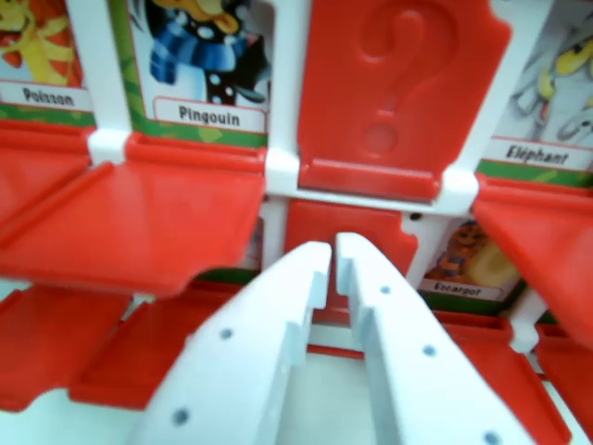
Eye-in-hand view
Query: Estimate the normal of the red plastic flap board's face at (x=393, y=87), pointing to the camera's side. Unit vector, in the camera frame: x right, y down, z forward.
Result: [-0.11, 0.59, -0.80]
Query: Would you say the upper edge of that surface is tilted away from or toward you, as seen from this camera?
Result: toward me
